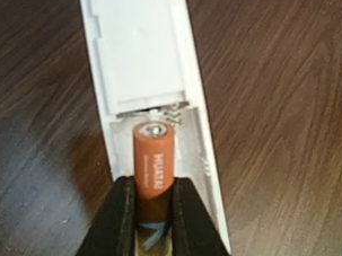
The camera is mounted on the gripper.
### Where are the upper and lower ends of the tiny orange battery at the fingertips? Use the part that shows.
x=154, y=122 and x=152, y=251

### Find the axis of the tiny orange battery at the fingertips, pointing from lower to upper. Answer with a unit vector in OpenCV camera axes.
(0.02, -0.93, -0.37)

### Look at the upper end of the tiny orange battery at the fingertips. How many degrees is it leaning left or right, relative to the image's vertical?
1° right

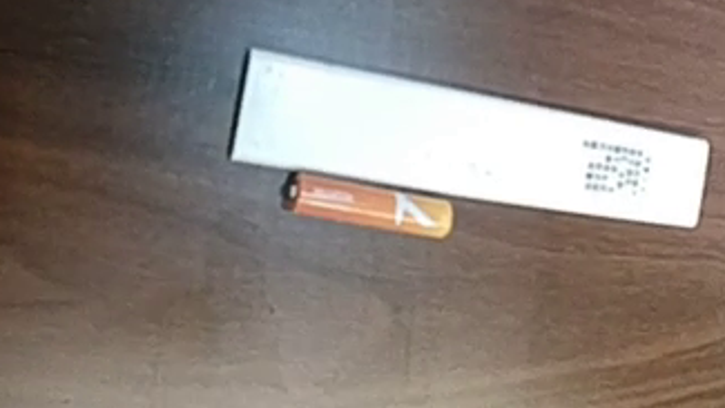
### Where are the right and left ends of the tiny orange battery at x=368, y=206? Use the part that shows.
x=452, y=222 and x=283, y=190

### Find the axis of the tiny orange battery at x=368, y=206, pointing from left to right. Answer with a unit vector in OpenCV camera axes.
(0.94, 0.18, 0.29)

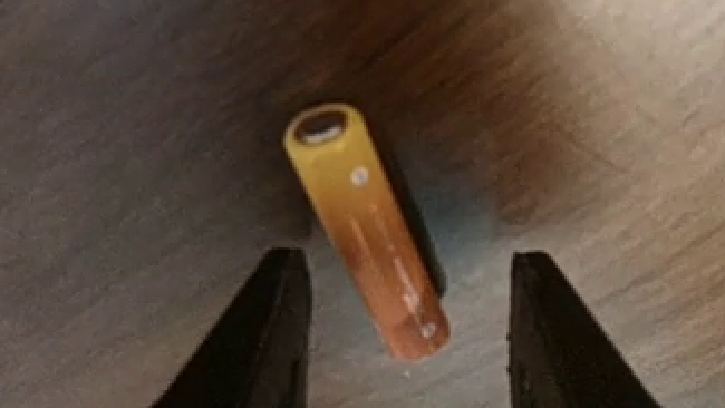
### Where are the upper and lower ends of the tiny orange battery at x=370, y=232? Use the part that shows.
x=311, y=109 and x=432, y=355

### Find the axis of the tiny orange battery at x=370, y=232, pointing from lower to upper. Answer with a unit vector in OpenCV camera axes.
(-0.34, -0.74, -0.58)

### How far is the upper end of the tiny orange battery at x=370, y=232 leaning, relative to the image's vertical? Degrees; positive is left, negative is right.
26

